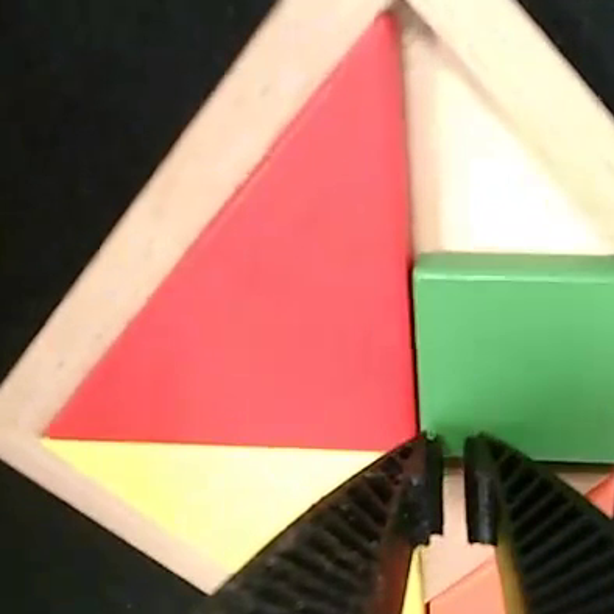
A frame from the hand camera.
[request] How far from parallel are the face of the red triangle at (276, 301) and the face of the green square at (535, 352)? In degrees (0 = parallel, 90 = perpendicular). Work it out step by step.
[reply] Normal (right, down, forward): [-0.24, 0.43, -0.87]
Other normal: [-0.25, 0.40, -0.88]
Result: 2°
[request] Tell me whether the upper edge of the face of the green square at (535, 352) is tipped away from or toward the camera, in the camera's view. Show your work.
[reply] Normal (right, down, forward): [-0.25, 0.40, -0.88]
Result: Toward the camera
